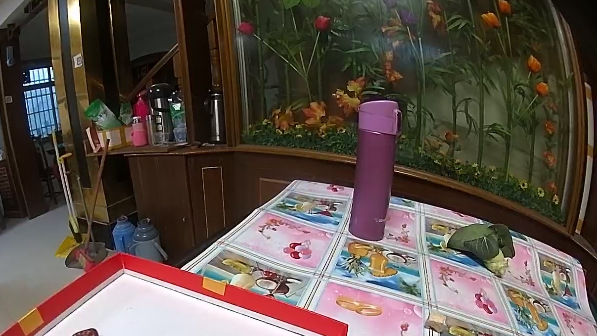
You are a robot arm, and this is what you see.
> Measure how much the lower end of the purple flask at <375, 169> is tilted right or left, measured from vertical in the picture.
left by 6°
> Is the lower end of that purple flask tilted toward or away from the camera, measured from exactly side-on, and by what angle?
away by 11°
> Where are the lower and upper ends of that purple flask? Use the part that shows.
<364, 239> and <379, 98>
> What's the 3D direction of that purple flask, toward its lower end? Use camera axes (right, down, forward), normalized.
(-0.06, 0.98, 0.21)
